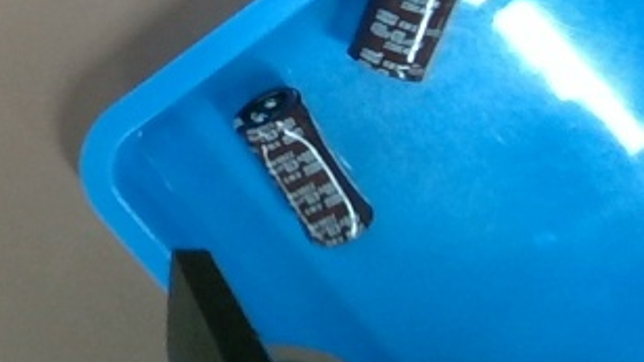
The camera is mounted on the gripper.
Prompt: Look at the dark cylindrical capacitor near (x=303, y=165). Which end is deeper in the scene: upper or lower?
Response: Lower.

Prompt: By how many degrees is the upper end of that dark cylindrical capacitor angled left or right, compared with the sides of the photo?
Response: 32° left.

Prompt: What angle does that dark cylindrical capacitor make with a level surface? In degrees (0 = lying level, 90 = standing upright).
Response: 3°.

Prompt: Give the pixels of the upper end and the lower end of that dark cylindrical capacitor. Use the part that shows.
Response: (x=259, y=95) and (x=350, y=240)

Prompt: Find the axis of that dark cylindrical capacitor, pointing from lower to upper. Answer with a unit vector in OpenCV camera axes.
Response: (-0.44, -0.77, -0.45)

